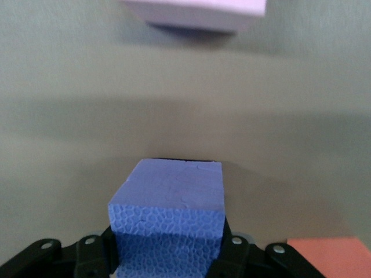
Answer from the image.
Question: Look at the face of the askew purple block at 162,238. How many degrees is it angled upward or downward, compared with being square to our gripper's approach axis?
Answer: 10° down

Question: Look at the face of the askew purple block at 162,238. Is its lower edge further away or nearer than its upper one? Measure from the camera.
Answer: further away

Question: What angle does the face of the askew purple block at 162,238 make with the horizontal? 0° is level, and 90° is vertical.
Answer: 6°

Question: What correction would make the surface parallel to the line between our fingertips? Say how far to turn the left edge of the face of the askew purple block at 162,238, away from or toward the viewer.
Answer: turn it 6° toward the viewer

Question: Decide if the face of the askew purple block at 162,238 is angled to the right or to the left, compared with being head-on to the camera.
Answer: left

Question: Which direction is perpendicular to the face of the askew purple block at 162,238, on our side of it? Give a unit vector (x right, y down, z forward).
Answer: x=-0.11, y=0.26, z=-0.96

